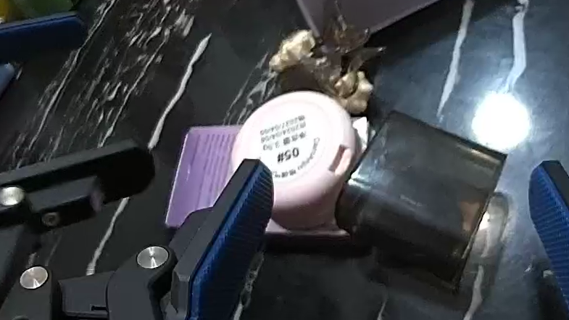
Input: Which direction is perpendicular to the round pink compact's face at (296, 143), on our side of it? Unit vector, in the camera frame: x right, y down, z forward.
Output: x=-0.42, y=-0.45, z=-0.79
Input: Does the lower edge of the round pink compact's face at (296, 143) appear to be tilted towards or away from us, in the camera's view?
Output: towards
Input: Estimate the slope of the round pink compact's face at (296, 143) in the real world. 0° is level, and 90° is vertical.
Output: 1°
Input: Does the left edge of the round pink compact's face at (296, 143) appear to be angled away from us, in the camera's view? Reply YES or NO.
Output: YES
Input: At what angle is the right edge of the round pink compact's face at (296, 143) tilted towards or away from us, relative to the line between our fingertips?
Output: towards by 13°
